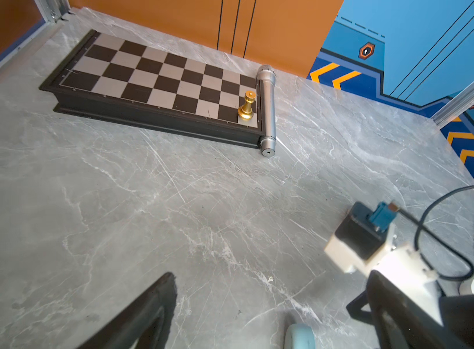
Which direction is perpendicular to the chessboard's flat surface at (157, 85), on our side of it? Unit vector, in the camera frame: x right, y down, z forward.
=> x=0.18, y=-0.52, z=-0.84
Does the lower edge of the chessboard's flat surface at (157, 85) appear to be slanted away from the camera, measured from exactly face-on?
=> no
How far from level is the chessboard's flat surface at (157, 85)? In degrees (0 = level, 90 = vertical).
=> 0°
